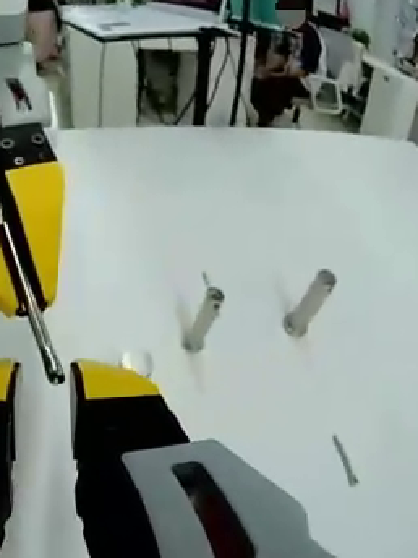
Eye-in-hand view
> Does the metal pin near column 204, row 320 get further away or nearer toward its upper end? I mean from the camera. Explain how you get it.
Ends: upper column 219, row 289; lower column 187, row 350
Axis, lower to upper (right, down, forward): x=0.27, y=-0.66, z=-0.71
Result: Nearer.
